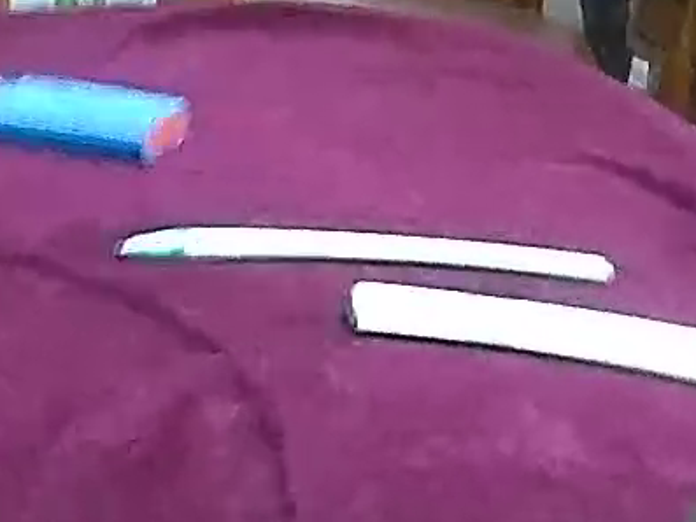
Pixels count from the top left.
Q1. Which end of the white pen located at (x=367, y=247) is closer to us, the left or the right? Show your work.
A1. Ends: right (x=614, y=273); left (x=117, y=245)
Axis, left to right (right, down, forward): [0.97, 0.01, 0.26]
Result: The left end

